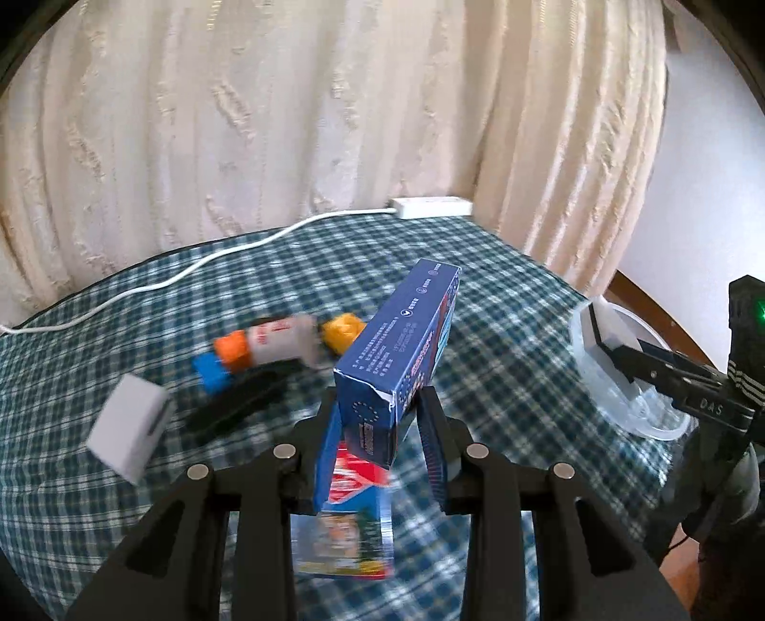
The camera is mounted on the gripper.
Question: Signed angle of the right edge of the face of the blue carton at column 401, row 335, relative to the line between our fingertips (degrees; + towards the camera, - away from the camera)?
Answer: 0

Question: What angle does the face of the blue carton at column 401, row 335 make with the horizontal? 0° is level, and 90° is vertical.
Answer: 6°

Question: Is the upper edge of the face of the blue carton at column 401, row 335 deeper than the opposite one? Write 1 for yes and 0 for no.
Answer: 1

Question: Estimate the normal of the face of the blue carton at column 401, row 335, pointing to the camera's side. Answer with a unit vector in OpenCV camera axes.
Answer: (0.02, -0.81, -0.59)

